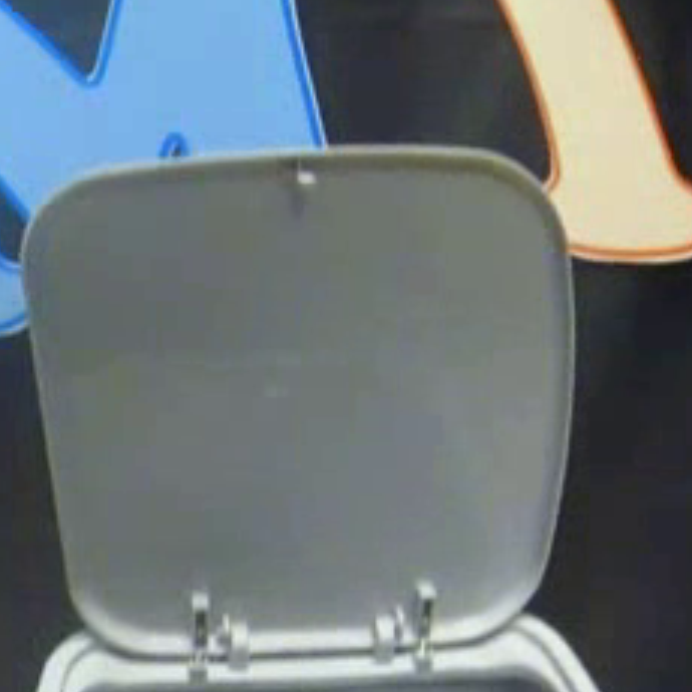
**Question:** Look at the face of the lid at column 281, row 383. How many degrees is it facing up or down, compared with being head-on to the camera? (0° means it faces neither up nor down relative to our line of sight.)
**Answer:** 17 degrees down.

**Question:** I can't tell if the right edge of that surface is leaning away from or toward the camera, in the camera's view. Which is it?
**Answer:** Away.

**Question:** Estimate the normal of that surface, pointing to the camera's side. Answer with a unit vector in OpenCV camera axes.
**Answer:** x=0.27, y=0.25, z=-0.93

